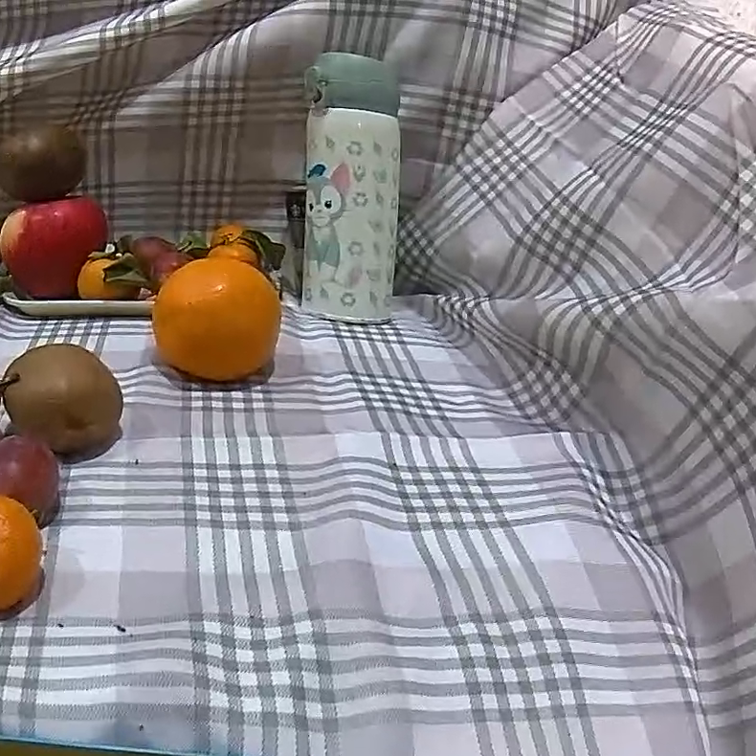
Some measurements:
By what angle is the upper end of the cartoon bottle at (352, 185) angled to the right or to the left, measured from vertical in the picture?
right by 1°

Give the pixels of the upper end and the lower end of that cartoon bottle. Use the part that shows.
(351, 53) and (347, 320)

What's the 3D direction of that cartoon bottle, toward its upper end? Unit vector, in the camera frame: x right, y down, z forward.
[0.11, -0.96, -0.24]

